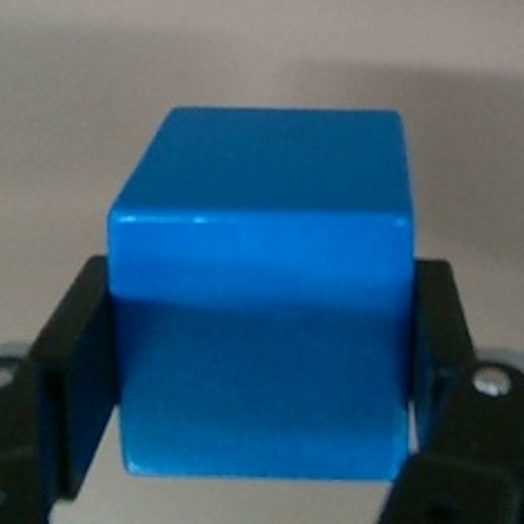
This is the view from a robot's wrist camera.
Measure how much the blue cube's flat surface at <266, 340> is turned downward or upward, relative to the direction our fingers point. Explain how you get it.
Normal (right, down, forward): x=-0.11, y=0.46, z=-0.88
Fingers: x=0.07, y=-0.41, z=0.91
Result: 4 degrees down
